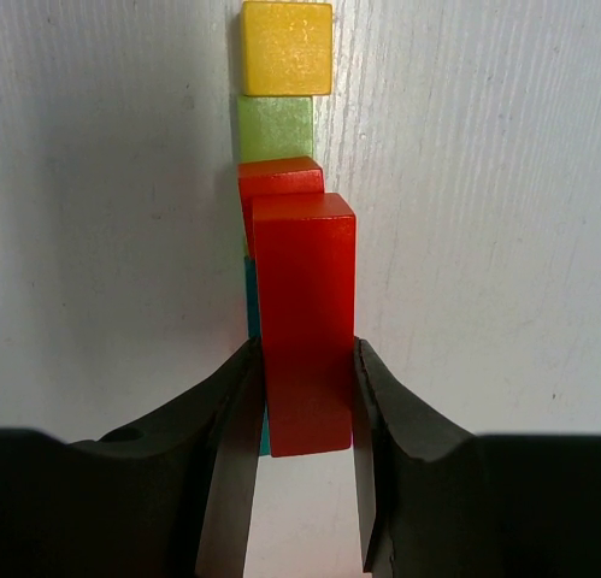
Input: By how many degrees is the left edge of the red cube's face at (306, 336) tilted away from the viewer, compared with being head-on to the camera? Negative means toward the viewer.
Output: -8
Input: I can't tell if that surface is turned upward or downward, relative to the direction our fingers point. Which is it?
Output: Up
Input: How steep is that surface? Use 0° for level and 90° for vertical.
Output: 2 degrees
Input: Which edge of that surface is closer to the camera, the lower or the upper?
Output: Upper
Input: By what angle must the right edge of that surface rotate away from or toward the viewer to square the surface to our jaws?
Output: Turn it toward the viewer by 10 degrees
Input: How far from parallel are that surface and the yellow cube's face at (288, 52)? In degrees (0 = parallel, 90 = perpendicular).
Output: 2 degrees
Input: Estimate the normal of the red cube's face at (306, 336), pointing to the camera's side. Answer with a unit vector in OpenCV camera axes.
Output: (0.11, 0.38, -0.92)
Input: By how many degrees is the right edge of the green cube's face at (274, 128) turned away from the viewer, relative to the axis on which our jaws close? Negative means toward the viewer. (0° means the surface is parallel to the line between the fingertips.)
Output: 11
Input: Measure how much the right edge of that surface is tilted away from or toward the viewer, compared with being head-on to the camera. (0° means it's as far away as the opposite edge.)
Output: Away by 5 degrees
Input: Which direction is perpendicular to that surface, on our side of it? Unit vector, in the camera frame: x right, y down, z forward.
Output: (0.13, 0.42, -0.90)
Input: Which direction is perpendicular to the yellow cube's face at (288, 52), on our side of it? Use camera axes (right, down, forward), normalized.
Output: (0.15, 0.38, -0.91)
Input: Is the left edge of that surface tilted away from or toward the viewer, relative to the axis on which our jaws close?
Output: Toward
